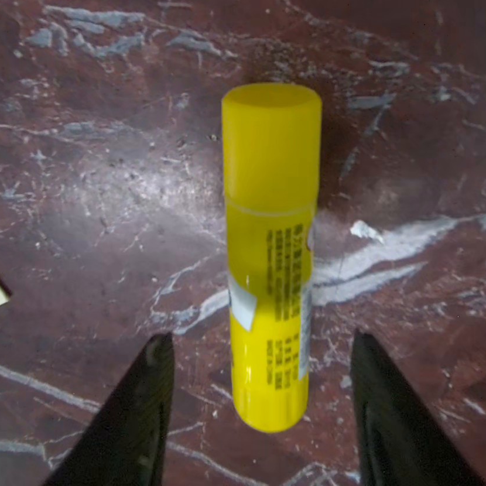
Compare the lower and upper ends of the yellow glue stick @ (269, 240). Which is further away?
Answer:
The lower end.
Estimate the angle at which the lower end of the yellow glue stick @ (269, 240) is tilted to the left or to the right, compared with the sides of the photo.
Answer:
0°.
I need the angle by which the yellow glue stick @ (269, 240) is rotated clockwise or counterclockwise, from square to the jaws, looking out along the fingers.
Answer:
1° counterclockwise.
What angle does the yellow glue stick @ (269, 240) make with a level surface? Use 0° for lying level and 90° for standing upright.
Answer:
1°.
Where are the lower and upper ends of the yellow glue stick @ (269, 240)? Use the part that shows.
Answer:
(270, 432) and (269, 83)
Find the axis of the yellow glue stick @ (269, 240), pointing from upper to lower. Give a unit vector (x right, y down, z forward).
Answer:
(0.03, 0.83, 0.55)
